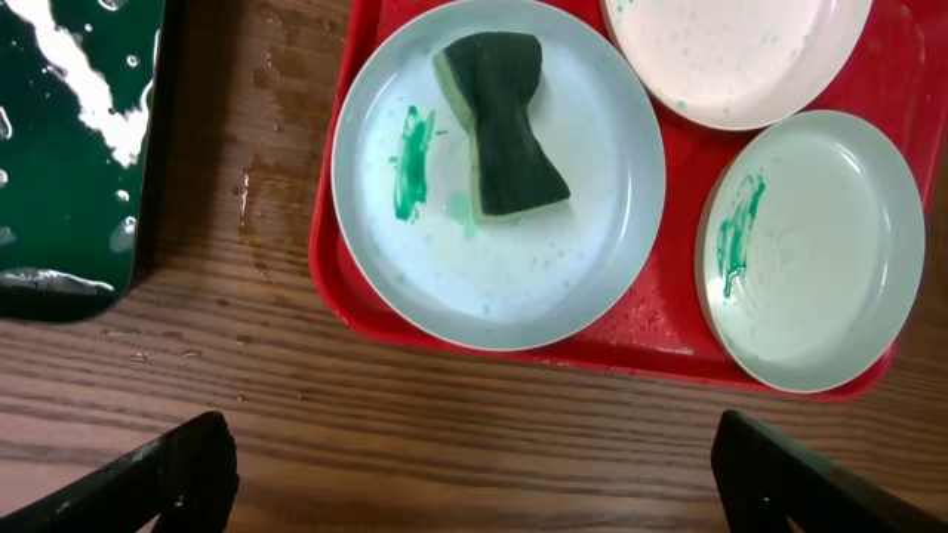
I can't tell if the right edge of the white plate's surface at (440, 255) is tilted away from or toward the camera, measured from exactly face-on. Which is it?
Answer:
Away.
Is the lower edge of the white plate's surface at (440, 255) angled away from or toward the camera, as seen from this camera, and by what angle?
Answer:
4 deg away.
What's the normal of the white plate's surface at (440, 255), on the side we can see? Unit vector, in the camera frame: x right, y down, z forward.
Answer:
(0.26, 0.09, -0.96)
